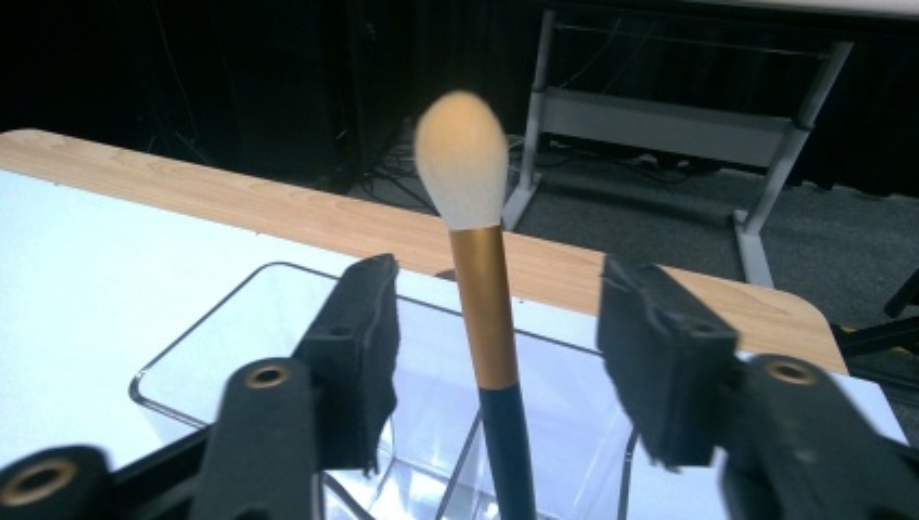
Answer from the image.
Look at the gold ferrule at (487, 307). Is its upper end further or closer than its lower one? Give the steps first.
Ends: upper (475, 228); lower (499, 389)
Axis, lower to upper (right, down, forward): [-0.15, -0.98, -0.08]
Result: closer
